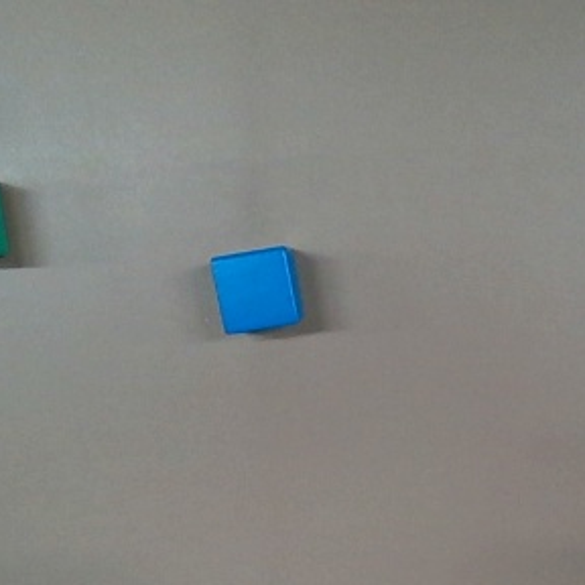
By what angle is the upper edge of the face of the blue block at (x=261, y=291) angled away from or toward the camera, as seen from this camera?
Toward the camera by 3 degrees.
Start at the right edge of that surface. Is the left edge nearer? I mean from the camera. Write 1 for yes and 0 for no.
0
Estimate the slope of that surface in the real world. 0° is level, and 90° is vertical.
1 degree.
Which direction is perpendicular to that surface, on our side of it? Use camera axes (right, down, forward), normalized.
(-0.12, 0.06, -0.99)
